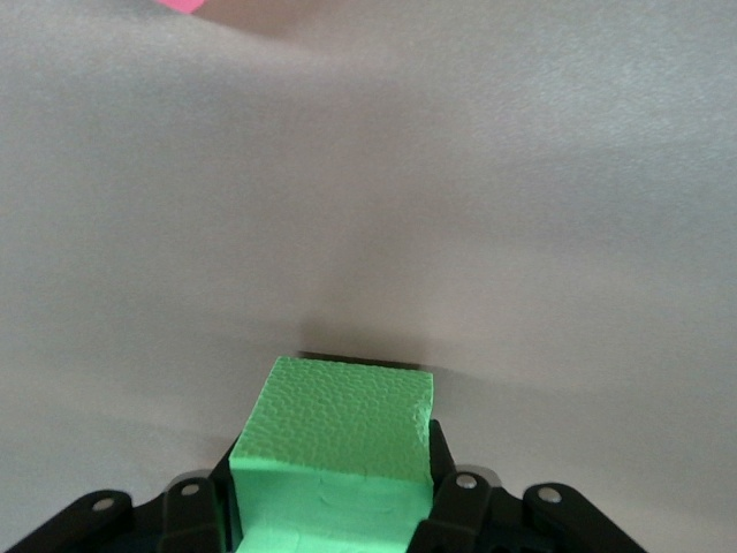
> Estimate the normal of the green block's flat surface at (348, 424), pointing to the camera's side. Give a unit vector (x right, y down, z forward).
x=0.09, y=-0.93, z=-0.36
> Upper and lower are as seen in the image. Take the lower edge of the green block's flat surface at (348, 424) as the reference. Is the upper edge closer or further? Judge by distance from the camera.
Further.
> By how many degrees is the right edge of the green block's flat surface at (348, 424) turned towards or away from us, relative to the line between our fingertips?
Away by 6 degrees.
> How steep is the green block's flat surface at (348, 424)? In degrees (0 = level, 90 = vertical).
90 degrees.
